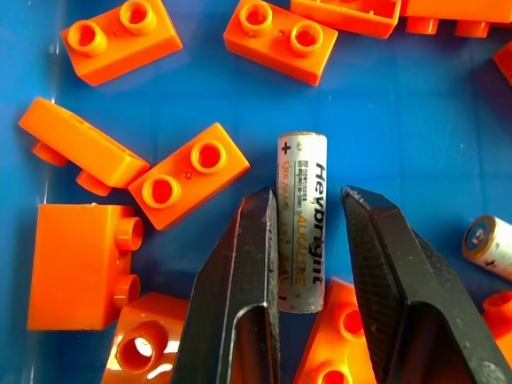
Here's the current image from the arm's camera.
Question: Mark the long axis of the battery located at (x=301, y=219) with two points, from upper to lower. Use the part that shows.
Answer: (x=299, y=132) and (x=303, y=312)

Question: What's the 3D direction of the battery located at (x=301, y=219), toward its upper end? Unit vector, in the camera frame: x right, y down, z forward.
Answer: (0.00, -0.98, 0.19)

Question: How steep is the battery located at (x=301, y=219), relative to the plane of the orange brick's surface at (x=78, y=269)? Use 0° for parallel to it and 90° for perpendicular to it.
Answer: 8°

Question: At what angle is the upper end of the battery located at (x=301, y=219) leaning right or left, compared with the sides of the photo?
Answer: left by 1°

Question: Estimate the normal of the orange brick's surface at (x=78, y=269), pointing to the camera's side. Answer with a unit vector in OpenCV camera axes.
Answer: (-0.05, -0.04, -1.00)

